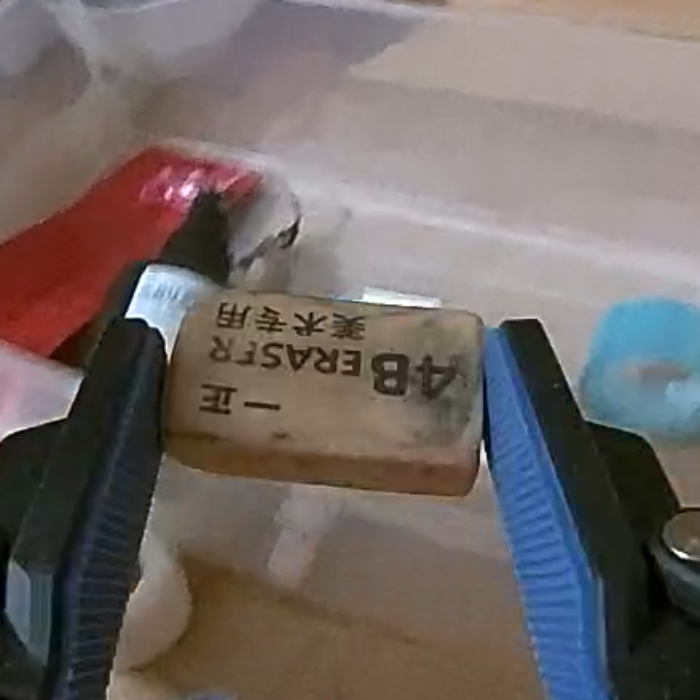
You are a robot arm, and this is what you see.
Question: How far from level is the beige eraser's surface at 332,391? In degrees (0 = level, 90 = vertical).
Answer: 19°

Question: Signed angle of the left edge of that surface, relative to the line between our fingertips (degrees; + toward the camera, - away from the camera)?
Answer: 8

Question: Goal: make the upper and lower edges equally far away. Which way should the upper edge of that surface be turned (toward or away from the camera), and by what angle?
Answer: turn it toward the camera by 25°

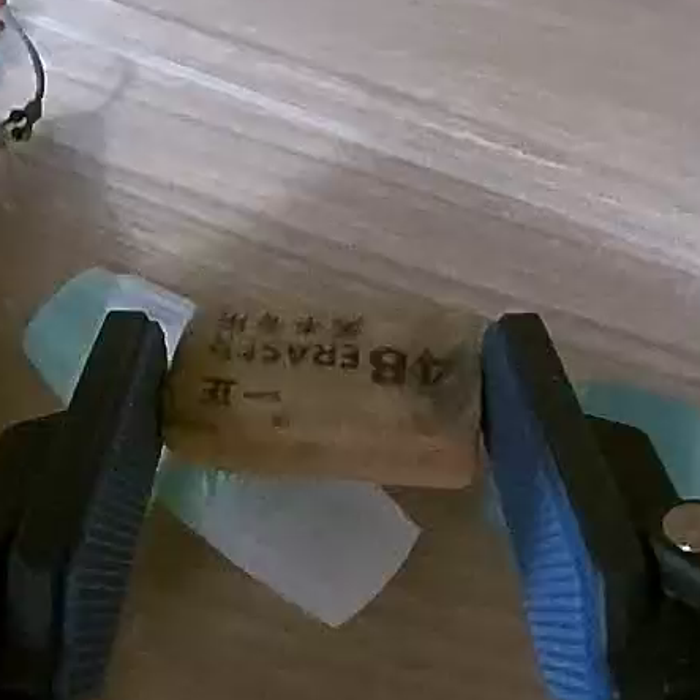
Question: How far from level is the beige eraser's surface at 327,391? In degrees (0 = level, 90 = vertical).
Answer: 4°

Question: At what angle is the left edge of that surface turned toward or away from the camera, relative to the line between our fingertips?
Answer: toward by 5°

